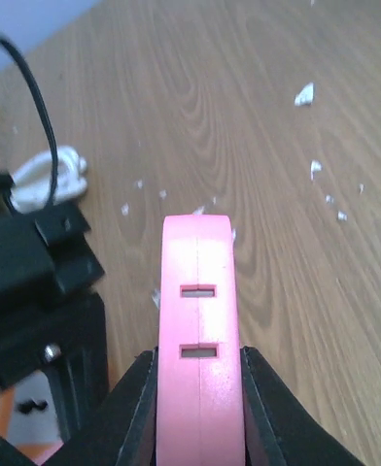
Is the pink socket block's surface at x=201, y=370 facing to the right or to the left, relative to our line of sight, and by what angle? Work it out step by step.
Normal (right, down, forward): x=0.00, y=-0.44, z=-0.90
Result: to the right by 1 degree
